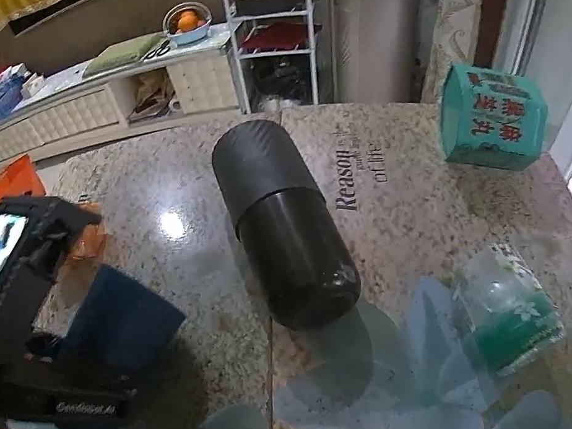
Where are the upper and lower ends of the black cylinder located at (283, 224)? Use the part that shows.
(242, 123) and (323, 327)
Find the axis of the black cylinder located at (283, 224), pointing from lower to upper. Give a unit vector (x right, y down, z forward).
[-0.32, -0.78, 0.53]
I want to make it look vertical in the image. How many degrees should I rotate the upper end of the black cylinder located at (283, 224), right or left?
turn it 22° right
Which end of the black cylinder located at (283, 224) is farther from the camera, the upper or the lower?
upper
